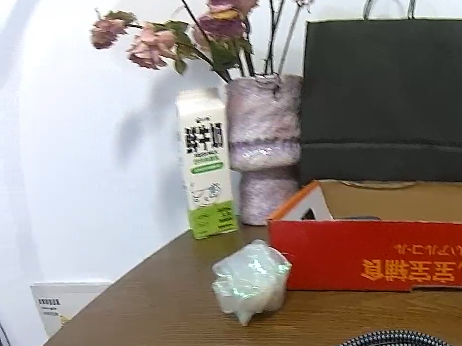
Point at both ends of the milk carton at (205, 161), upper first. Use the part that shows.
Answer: (201, 88) and (215, 235)
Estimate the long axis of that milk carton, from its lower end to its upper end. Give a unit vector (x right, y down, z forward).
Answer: [-0.13, -0.99, -0.08]
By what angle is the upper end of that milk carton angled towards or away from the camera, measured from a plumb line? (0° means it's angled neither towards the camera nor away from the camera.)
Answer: 2° away from the camera.
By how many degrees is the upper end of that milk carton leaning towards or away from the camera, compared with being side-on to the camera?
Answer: 2° towards the camera.
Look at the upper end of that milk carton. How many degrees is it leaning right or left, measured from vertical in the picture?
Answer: 6° left.
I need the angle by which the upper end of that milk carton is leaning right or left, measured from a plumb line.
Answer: 1° left.
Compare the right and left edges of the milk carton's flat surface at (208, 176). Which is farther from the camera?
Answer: The right edge.
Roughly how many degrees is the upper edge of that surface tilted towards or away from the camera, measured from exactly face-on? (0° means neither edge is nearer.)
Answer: 4° towards the camera.
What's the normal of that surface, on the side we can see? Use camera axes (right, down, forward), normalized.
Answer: [0.21, 0.07, -0.97]
